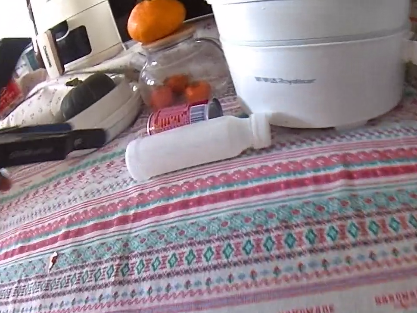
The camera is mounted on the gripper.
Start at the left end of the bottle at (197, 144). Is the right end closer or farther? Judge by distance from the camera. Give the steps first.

Ends: right (270, 129); left (126, 165)
Axis, left to right (right, down, forward): [0.96, -0.20, -0.21]
Result: Closer

